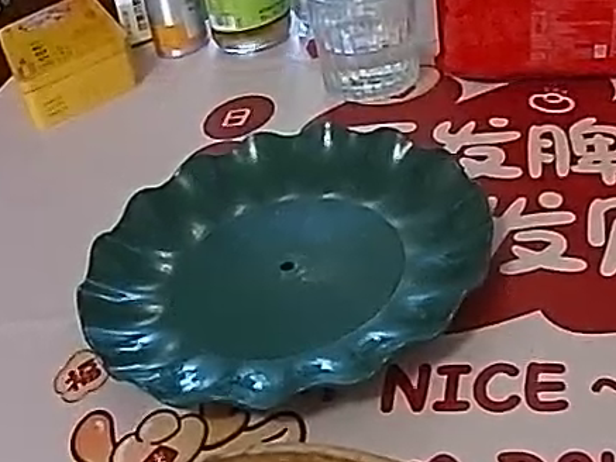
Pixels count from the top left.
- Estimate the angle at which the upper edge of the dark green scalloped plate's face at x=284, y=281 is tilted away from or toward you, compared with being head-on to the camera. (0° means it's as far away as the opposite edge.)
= Away by 49 degrees
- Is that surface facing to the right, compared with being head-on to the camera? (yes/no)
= No
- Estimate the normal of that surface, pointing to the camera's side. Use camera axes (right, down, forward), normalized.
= (-0.19, -0.77, -0.60)
